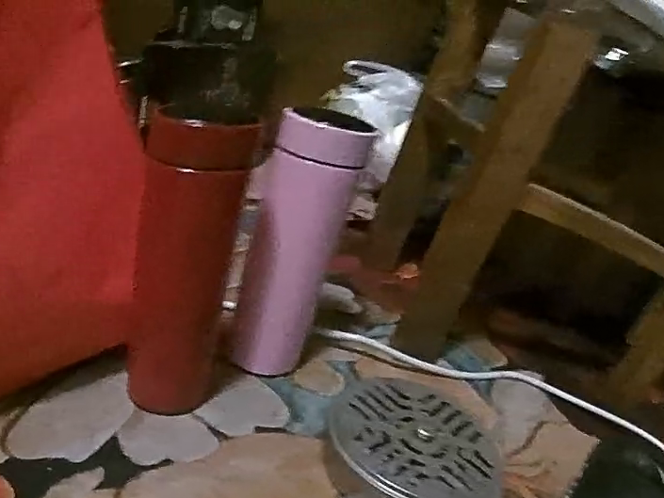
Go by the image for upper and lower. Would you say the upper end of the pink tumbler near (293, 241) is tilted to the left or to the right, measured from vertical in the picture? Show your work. Ends: upper (335, 111); lower (255, 375)
Result: To the right
